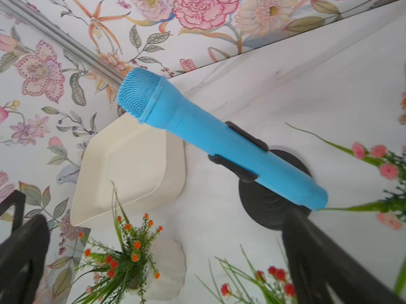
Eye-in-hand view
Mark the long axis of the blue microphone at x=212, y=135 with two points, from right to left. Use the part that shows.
x=326, y=204 and x=123, y=81
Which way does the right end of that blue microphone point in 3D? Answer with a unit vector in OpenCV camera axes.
(0.82, 0.44, 0.35)
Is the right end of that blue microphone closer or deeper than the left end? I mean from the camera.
Deeper.
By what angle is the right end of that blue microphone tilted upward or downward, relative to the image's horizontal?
Down by 31°.
